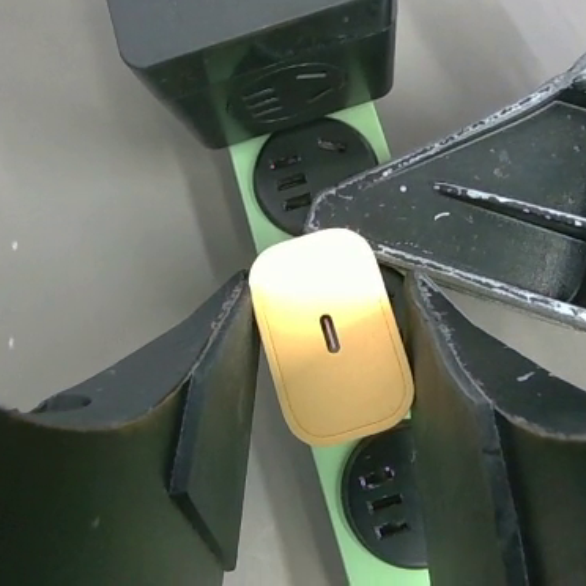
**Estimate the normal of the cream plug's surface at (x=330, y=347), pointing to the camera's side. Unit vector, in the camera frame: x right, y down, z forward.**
(-0.07, -0.06, -1.00)

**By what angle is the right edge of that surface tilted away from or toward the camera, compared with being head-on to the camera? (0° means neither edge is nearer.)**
0 degrees

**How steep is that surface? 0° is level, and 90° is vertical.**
24 degrees

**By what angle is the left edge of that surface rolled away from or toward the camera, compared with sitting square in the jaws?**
1 degree toward

